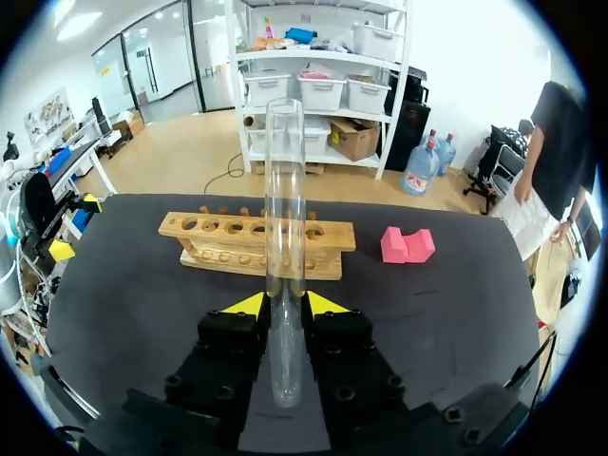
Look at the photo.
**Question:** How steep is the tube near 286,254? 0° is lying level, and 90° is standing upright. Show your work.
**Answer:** Ends: upper 287,99; lower 287,407
Axis, lower to upper (right, down, forward): (-0.01, -0.99, 0.14)
Up: (0.05, -0.61, -0.79)
Result: 30°

